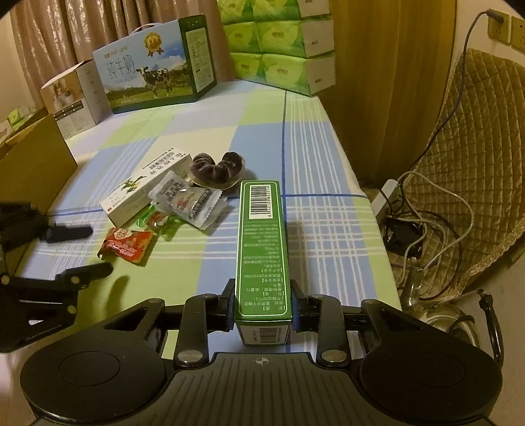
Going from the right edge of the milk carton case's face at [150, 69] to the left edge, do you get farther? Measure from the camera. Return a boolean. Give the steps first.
Normal (right, down, forward): [-0.22, 0.71, -0.66]
Result: True
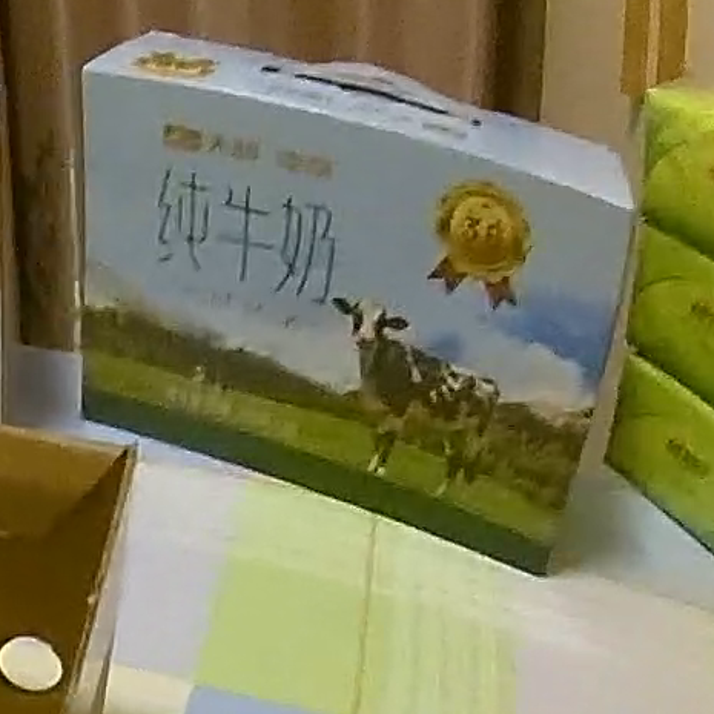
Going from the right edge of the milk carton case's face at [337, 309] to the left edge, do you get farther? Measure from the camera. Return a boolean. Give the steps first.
Normal (right, down, forward): [-0.16, 0.34, -0.93]
Result: True
